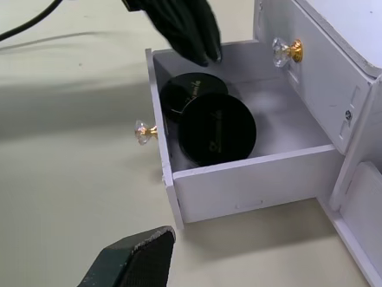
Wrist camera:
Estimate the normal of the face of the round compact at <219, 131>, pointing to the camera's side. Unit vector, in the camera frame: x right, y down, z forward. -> (-0.10, -0.08, -0.99)
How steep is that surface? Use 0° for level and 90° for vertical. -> 43°.
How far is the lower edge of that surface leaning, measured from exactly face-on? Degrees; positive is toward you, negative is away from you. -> 7
